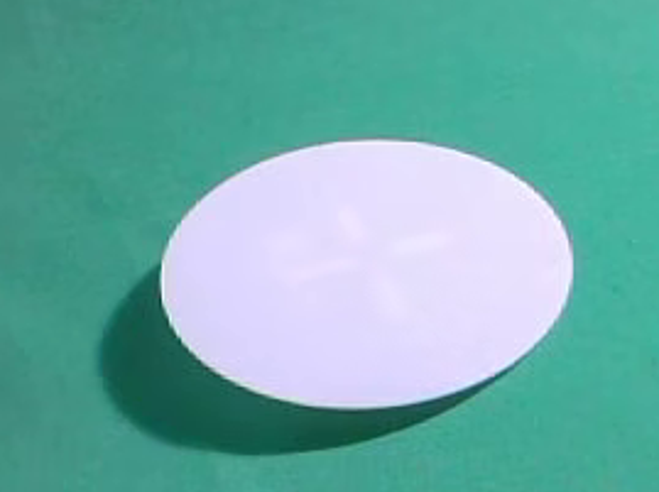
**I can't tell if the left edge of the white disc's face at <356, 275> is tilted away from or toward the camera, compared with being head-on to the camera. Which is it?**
away

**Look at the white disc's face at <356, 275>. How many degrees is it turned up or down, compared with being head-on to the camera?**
49 degrees up

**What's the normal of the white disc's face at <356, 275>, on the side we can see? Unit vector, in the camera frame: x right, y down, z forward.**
[-0.12, -0.77, -0.63]

